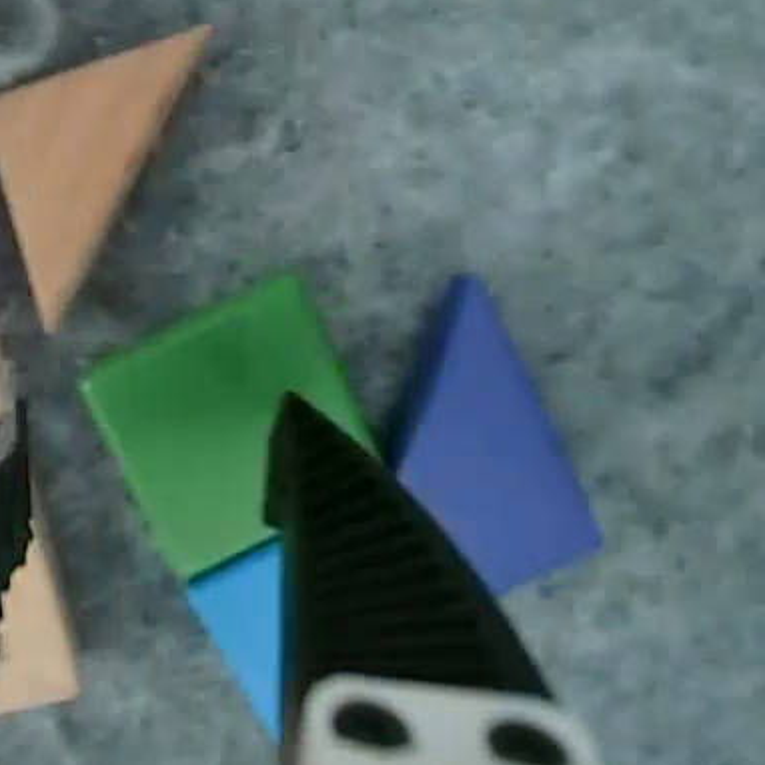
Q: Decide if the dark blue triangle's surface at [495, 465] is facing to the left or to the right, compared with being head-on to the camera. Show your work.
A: Normal (right, down, forward): x=0.25, y=0.22, z=-0.94
Result: Right.
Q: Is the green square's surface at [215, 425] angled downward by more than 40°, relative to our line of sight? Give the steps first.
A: Normal (right, down, forward): x=0.25, y=0.23, z=-0.94
Result: No.
